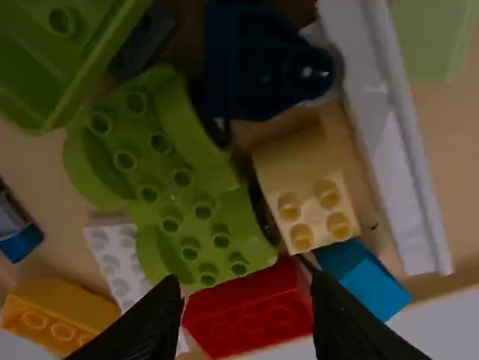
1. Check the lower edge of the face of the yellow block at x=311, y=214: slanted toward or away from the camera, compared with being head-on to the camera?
away
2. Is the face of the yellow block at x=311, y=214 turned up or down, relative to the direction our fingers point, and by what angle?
8 degrees up
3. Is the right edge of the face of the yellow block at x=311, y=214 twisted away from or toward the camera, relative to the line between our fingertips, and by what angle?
4 degrees toward
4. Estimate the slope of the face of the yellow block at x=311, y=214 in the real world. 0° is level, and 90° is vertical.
8 degrees
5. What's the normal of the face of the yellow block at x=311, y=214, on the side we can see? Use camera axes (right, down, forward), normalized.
[-0.10, 0.31, -0.95]
